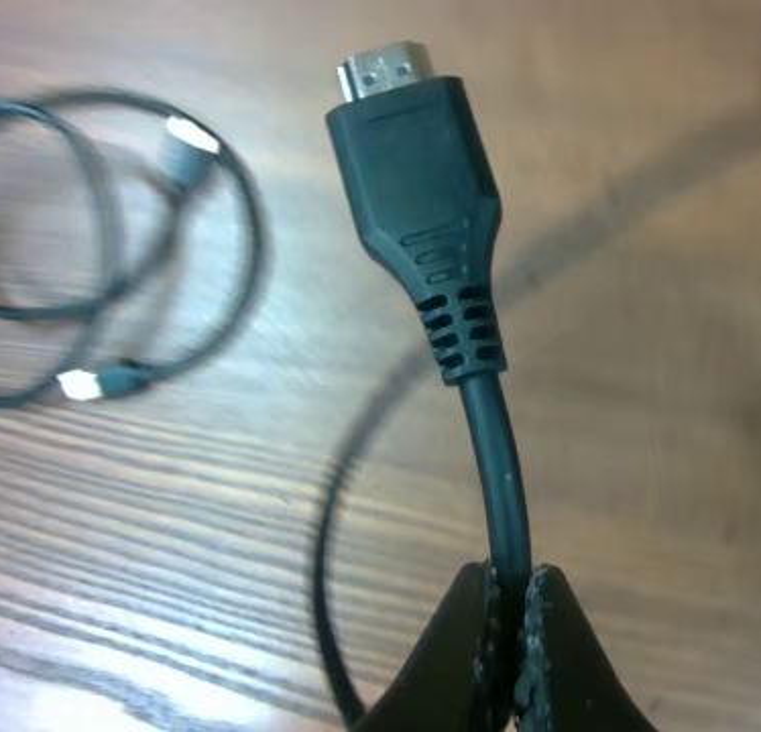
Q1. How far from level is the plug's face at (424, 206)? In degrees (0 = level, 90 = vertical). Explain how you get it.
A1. Normal (right, down, forward): (-0.20, -0.03, -0.98)
Up: (-0.27, -0.08, -0.96)
Result: 5 degrees.

